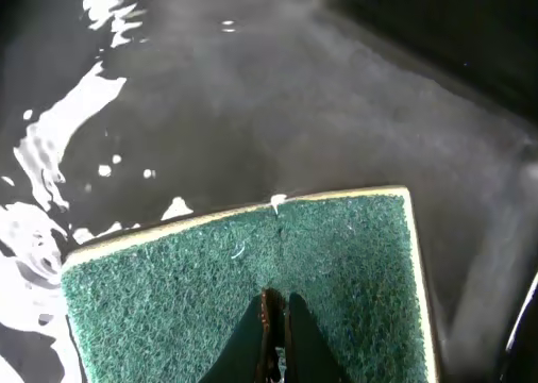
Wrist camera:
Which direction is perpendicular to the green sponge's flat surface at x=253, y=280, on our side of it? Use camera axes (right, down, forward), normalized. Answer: [-0.02, 0.03, -1.00]
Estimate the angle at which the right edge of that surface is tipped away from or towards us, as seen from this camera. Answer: towards us by 3 degrees
